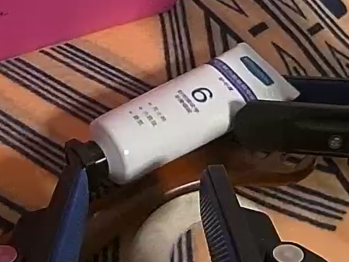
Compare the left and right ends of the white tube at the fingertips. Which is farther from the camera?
Right.

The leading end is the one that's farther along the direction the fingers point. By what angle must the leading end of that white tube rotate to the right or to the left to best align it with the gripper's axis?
Turn it left by 53 degrees.

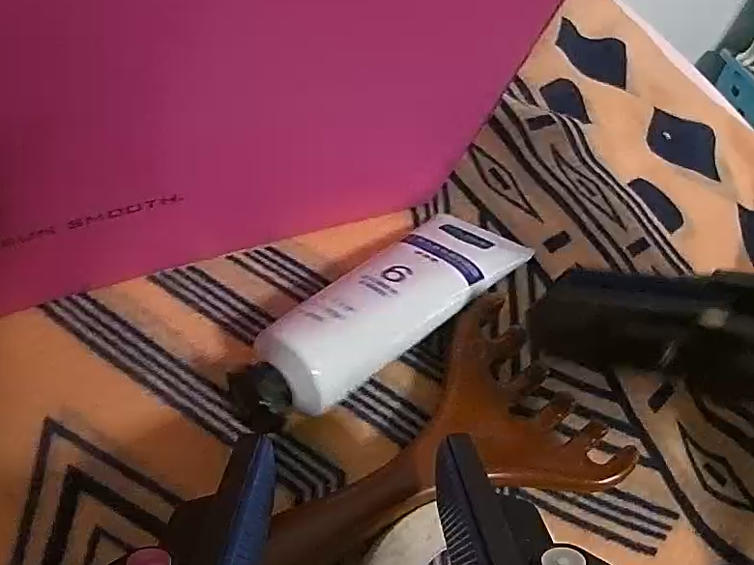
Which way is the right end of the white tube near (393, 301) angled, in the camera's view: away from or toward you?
Away.

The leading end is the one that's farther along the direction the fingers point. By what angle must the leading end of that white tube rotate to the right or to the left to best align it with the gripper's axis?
Turn it left by 43 degrees.

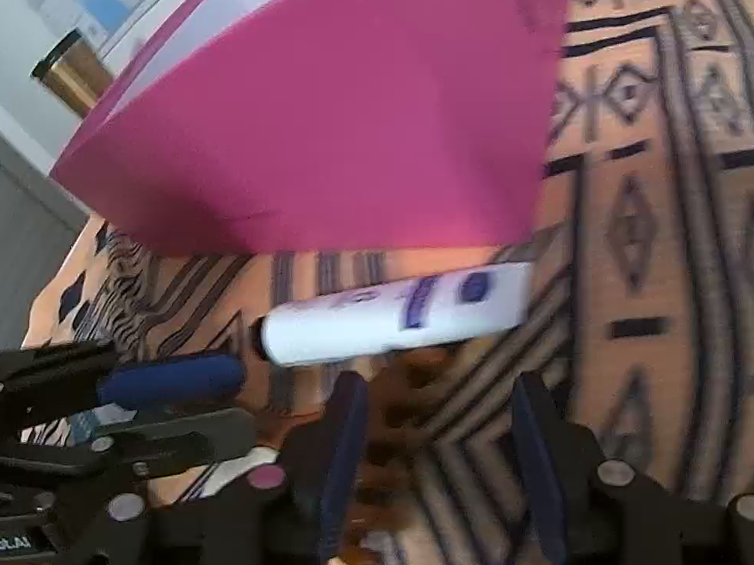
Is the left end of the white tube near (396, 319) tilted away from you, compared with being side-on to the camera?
Yes.

